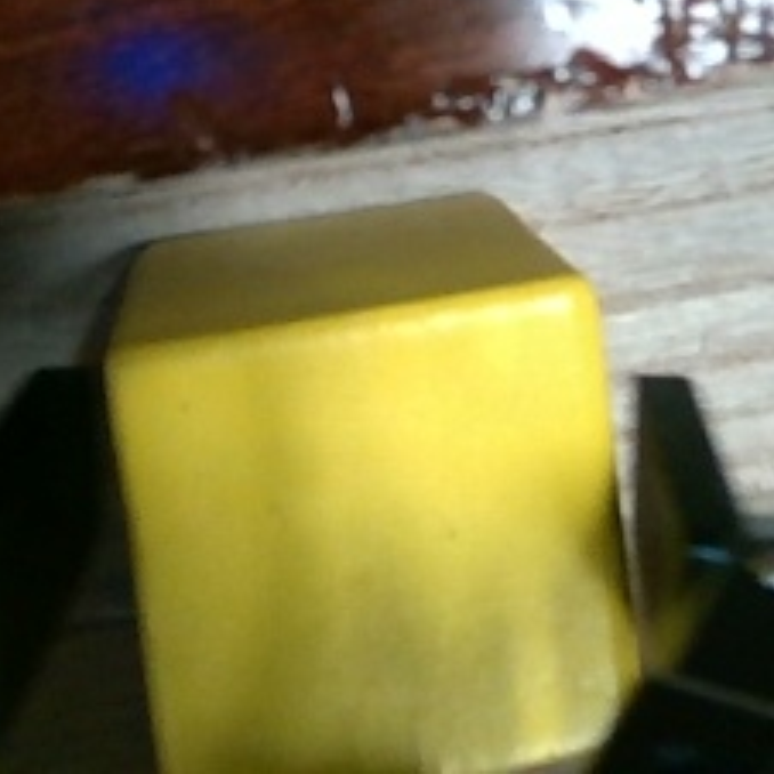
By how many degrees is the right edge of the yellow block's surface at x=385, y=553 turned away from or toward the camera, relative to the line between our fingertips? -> Away by 10 degrees.
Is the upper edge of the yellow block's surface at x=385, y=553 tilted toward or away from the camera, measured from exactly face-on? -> Toward.
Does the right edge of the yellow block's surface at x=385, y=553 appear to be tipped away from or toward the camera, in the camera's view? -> Away.
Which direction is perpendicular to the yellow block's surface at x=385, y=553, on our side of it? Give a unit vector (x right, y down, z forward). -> (0.13, 0.28, -0.95)
